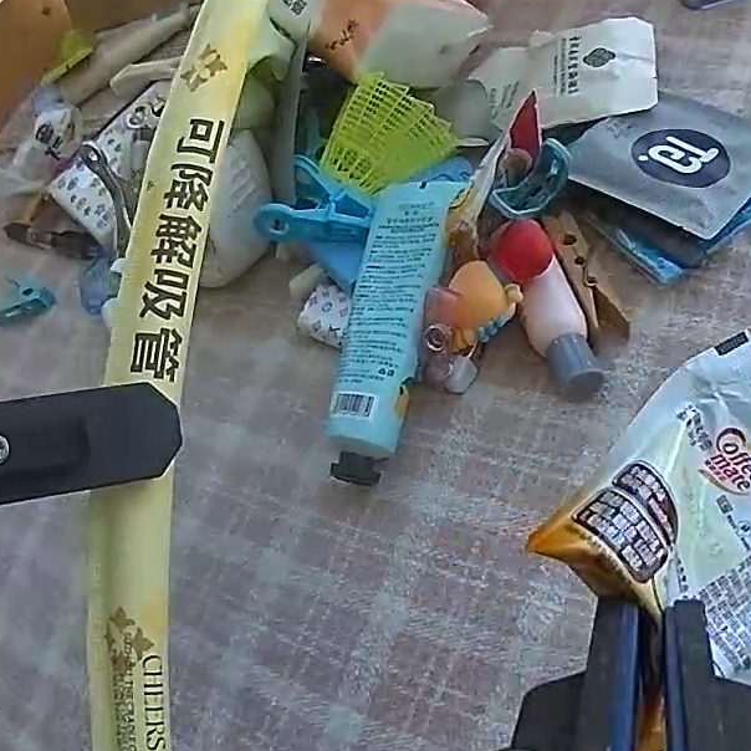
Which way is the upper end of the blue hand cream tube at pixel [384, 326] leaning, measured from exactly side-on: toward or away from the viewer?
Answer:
away
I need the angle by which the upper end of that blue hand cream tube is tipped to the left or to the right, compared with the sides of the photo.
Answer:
12 degrees right
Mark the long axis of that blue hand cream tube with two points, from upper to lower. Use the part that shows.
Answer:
[422, 170] and [354, 484]
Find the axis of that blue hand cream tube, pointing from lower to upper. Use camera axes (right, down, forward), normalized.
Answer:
[0.18, -0.91, 0.36]
